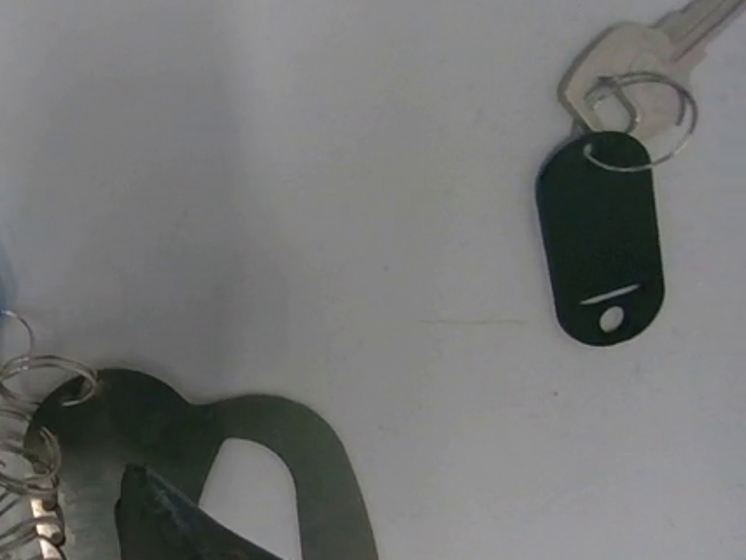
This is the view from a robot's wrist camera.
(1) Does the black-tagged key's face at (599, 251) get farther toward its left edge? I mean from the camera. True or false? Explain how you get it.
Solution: Normal (right, down, forward): [0.34, 0.19, -0.92]
Result: false
